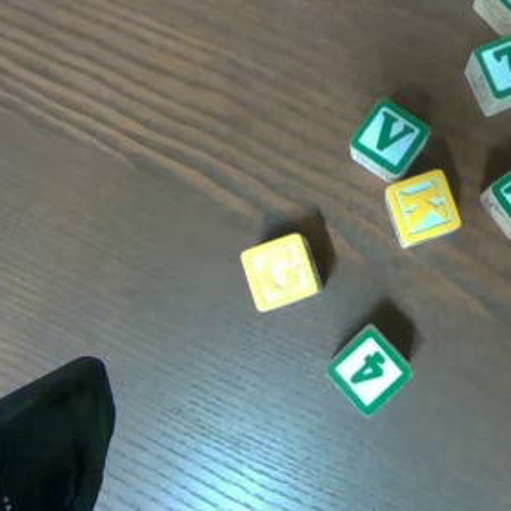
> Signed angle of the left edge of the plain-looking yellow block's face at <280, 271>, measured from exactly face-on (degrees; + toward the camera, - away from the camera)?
-9
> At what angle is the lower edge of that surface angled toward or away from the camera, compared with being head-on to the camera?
Toward by 1°.
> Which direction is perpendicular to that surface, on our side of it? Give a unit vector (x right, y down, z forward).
(-0.19, -0.04, -0.98)
